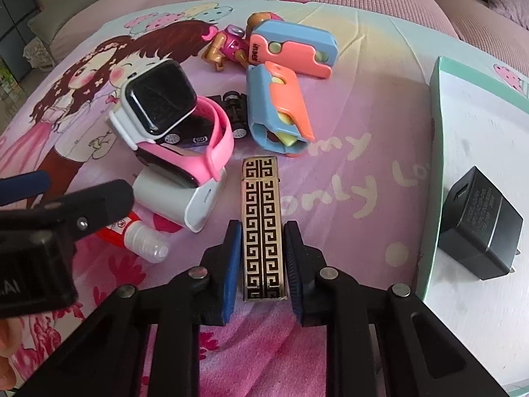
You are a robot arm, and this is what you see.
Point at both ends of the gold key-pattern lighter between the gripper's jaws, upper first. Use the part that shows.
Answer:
(258, 156) and (265, 300)
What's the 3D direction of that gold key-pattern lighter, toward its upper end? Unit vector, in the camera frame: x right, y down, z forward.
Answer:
x=-0.05, y=-0.90, z=0.43
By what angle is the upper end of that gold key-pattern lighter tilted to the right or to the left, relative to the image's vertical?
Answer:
To the left by 3 degrees.
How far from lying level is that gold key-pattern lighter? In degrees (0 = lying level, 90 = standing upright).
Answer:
1 degree.
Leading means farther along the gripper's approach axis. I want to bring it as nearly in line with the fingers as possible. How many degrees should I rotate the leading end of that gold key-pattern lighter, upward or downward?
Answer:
Turn it downward by 41 degrees.
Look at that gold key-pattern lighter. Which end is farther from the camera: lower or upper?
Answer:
The upper end.
